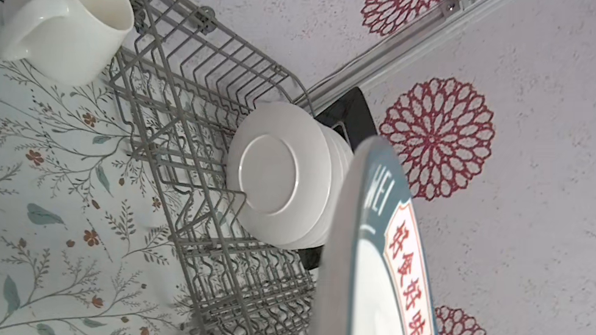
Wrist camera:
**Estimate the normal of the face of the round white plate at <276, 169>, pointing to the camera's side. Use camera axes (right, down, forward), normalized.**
[-0.51, -0.08, -0.85]

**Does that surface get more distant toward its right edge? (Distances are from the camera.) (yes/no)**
no

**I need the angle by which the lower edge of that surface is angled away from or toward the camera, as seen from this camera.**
5° toward the camera

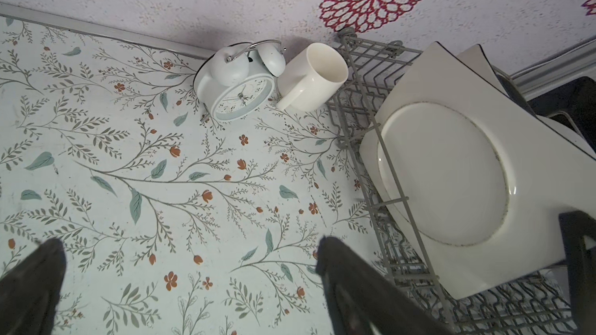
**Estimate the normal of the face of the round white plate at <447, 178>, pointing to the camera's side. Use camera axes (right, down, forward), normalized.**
[-0.72, 0.16, -0.68]

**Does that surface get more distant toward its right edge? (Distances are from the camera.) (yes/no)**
no

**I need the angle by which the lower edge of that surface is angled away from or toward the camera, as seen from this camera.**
12° away from the camera

